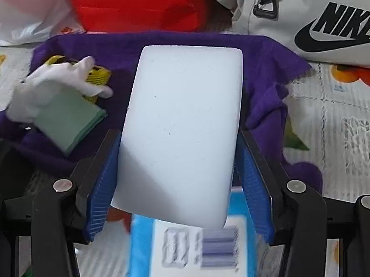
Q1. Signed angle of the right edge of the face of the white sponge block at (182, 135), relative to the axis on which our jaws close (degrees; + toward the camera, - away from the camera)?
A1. 10

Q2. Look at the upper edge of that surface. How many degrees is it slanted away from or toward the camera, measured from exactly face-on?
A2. Away by 7 degrees

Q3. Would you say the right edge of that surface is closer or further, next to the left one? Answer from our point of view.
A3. Closer

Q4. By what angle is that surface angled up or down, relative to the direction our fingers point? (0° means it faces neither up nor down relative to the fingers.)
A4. Up by 37 degrees

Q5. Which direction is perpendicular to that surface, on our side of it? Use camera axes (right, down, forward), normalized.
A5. [-0.14, -0.12, -0.98]

